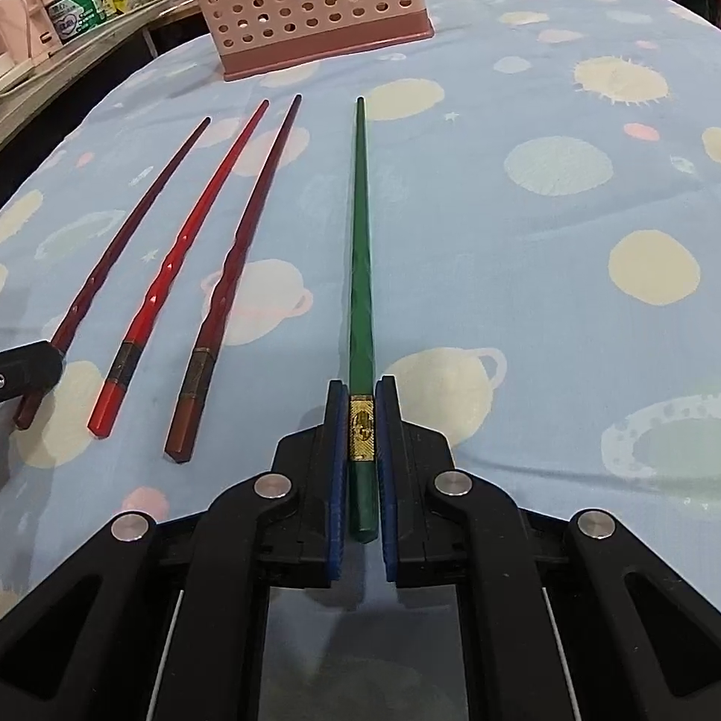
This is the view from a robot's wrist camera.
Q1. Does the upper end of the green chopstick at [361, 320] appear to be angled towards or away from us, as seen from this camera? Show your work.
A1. Ends: upper [359, 98]; lower [363, 541]
Axis, lower to upper (right, down, forward): x=-0.01, y=-0.79, z=0.61
Result: Away.

